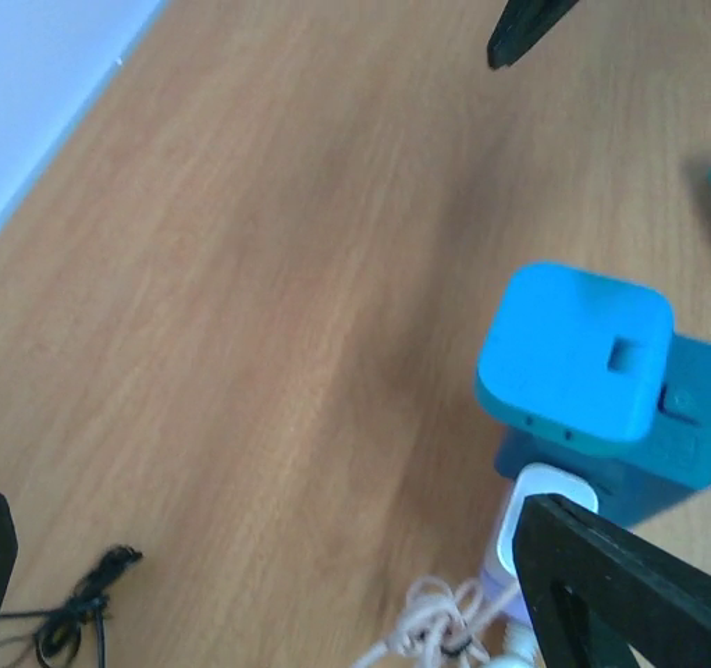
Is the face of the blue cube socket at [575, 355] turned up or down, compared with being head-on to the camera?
Up

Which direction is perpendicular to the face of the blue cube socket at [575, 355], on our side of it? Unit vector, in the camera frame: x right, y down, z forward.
x=-0.06, y=-0.52, z=-0.85

